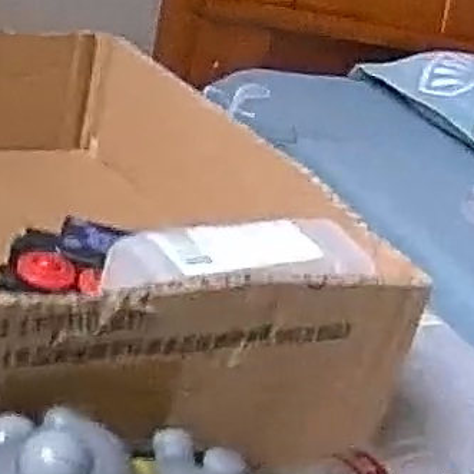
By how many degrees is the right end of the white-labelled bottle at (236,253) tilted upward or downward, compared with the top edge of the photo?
4° upward

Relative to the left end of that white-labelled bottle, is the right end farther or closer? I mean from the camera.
Farther

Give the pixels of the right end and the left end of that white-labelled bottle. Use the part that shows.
(375,245) and (96,262)

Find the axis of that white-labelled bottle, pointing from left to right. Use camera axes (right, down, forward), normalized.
[0.84, -0.06, 0.54]

